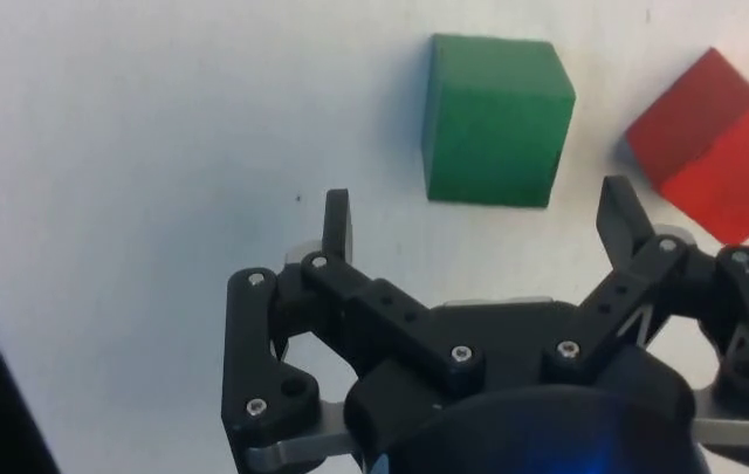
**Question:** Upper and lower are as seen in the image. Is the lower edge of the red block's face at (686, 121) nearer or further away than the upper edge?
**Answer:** Nearer.

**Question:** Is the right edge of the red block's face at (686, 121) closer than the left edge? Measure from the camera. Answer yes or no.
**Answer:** Yes.

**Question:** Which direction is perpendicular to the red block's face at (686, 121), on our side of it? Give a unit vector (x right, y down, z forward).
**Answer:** x=-0.79, y=-0.46, z=-0.40

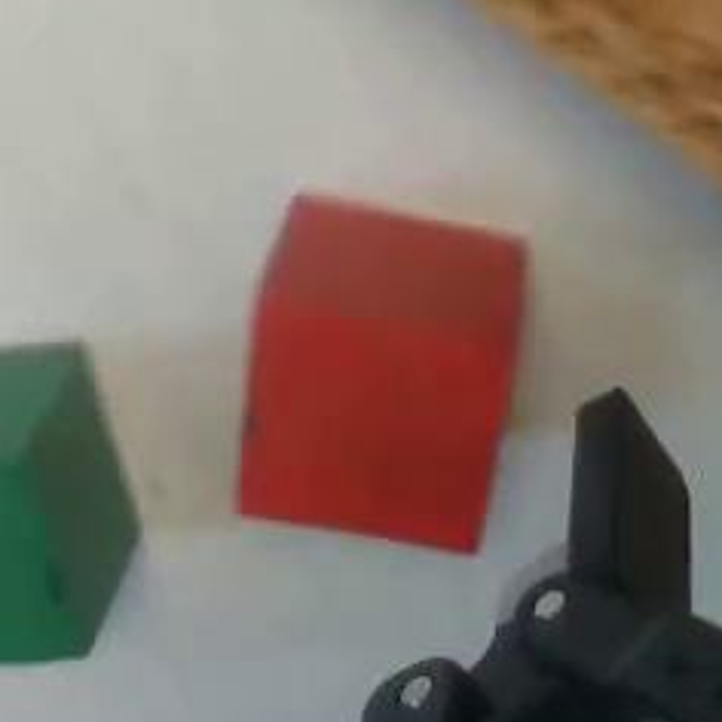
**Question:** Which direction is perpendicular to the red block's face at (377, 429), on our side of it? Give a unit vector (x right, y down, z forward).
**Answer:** x=-0.13, y=0.47, z=-0.87

